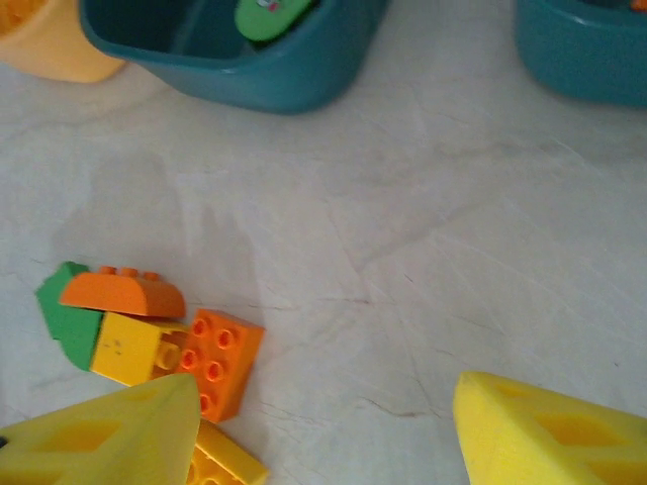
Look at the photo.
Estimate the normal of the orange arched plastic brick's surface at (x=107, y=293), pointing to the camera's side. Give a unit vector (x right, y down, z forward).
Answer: [-0.34, -0.20, -0.92]
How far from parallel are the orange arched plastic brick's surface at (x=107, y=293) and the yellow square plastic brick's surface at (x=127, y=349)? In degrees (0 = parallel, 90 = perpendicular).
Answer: 1°
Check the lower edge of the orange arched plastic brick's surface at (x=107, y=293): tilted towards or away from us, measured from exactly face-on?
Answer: Towards
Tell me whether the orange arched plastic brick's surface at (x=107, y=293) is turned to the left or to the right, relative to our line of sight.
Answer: Left
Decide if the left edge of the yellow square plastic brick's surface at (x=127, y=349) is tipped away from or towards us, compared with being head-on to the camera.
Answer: Away
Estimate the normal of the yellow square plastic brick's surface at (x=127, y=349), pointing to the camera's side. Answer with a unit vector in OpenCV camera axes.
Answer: [-0.35, -0.21, -0.91]
